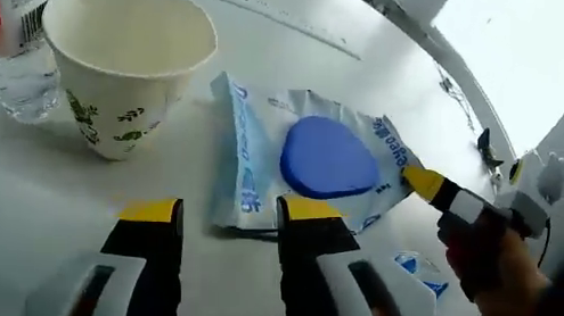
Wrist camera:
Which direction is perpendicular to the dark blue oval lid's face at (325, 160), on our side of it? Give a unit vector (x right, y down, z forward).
[0.51, -0.44, -0.74]
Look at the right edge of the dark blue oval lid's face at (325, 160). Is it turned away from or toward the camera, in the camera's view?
Away from the camera.
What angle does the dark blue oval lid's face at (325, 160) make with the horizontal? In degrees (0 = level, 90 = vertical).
1°.
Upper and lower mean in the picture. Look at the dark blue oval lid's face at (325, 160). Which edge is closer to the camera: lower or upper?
The lower edge.
